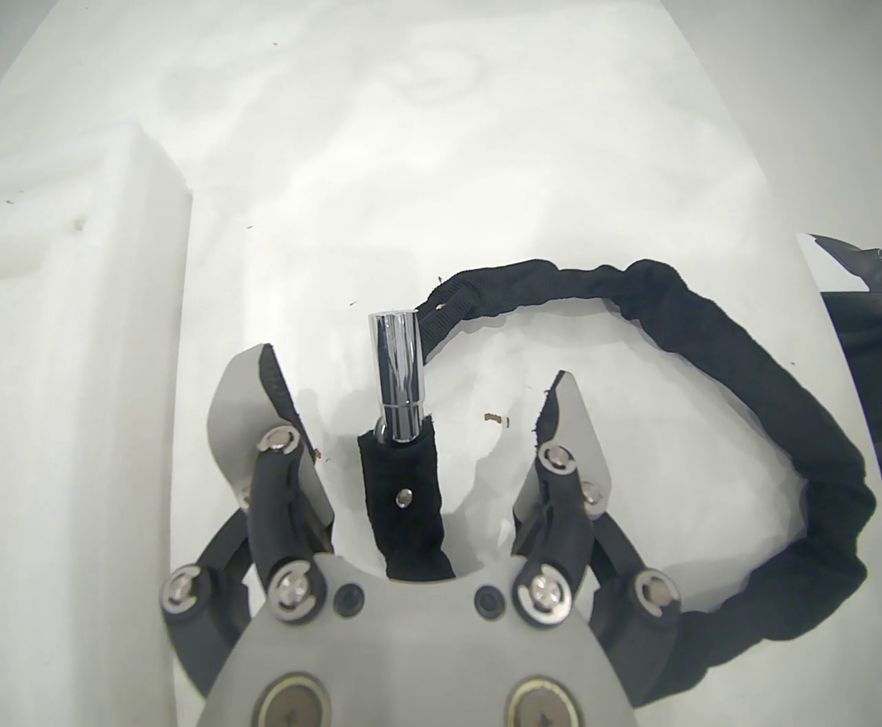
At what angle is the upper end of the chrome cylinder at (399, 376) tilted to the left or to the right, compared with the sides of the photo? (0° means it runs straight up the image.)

3 deg left.

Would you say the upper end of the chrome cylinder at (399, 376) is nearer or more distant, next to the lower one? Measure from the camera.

Nearer.

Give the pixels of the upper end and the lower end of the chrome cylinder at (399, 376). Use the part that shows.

(396, 311) and (403, 443)

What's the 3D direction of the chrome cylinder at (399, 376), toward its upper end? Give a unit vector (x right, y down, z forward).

[-0.04, -0.99, -0.10]

